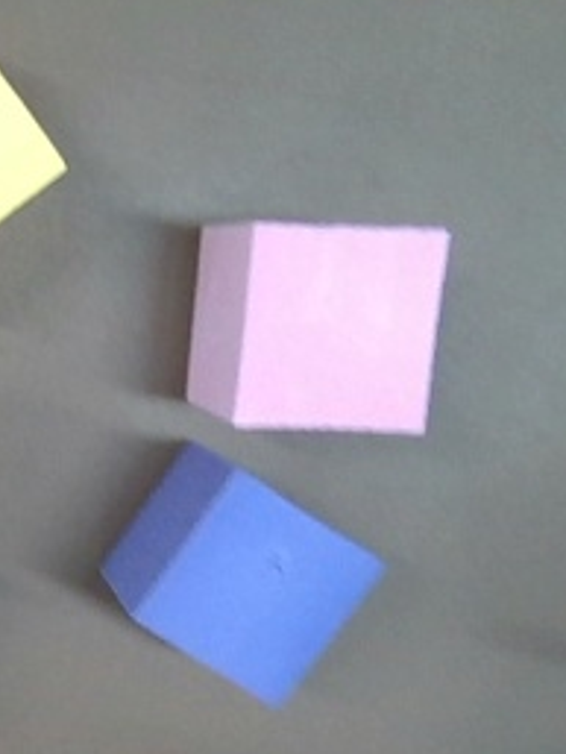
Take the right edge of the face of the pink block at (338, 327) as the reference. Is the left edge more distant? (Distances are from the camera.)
No.
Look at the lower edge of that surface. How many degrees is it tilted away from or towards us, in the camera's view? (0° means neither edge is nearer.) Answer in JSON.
{"direction": "away", "degrees": 5}
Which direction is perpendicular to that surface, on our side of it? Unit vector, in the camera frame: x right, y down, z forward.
(0.31, 0.12, -0.94)
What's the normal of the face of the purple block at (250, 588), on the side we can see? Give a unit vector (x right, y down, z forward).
(0.30, 0.09, -0.95)
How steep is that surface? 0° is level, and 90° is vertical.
1 deg.
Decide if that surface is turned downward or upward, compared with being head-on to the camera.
Down.
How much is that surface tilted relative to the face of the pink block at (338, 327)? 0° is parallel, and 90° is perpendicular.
1 deg.
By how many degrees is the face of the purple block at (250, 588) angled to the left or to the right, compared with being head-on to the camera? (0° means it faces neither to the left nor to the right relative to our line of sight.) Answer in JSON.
{"direction": "right", "degrees": 17}
